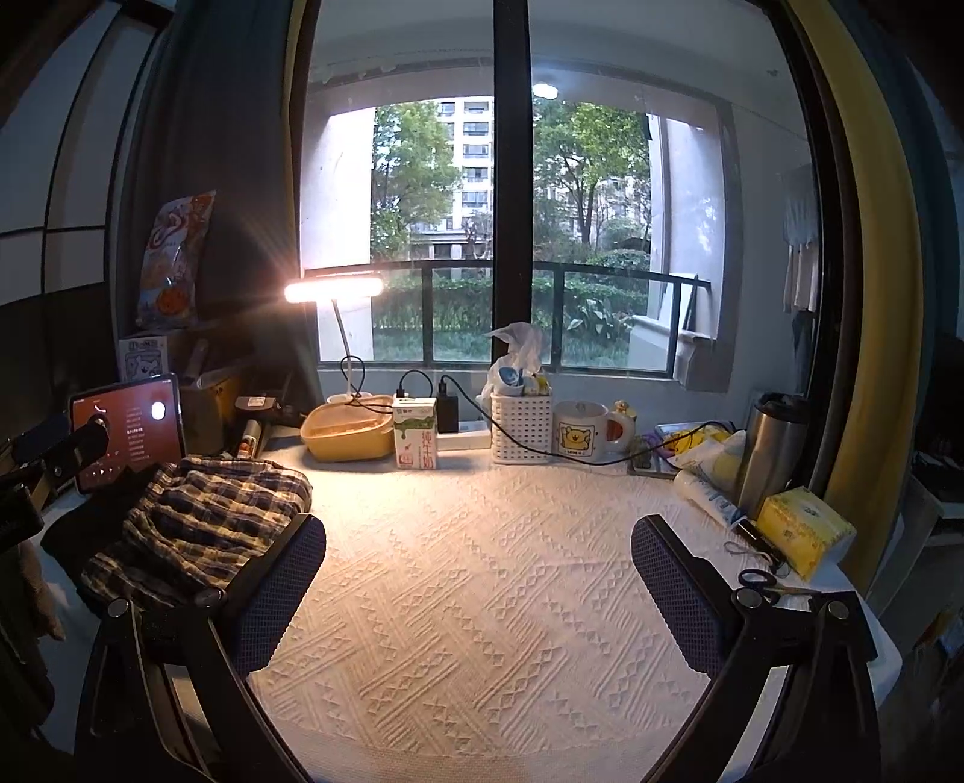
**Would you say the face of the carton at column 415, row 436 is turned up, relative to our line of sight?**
no

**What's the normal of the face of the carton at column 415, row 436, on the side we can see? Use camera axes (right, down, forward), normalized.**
x=0.00, y=0.24, z=-0.97

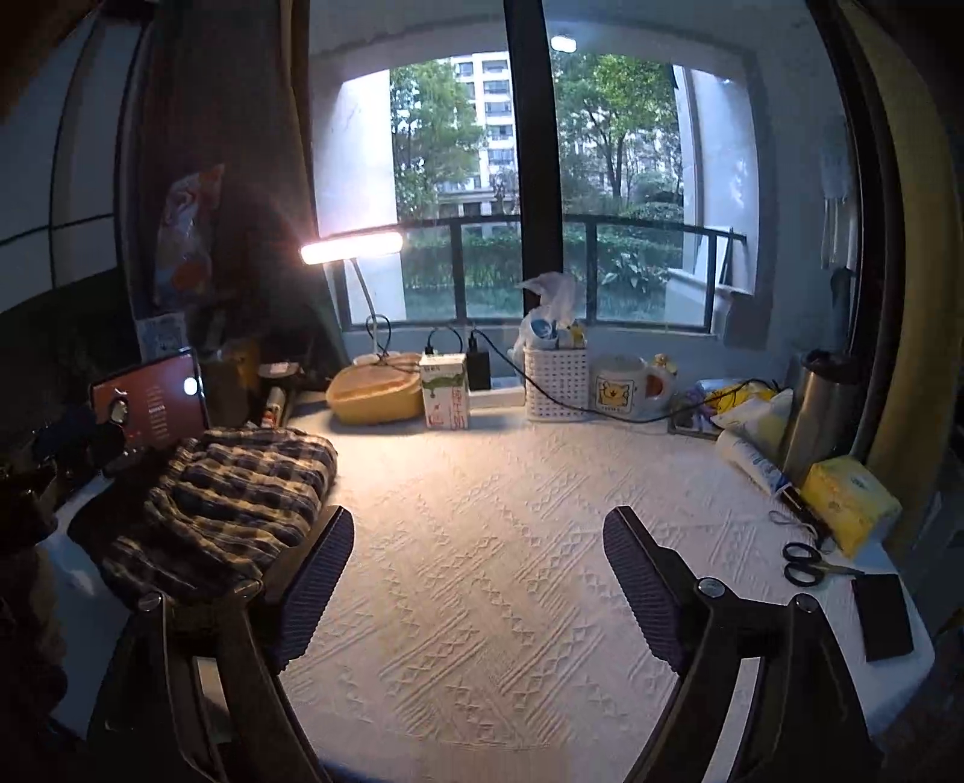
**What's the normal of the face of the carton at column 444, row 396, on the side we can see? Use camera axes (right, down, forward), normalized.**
x=-0.08, y=0.35, z=-0.93

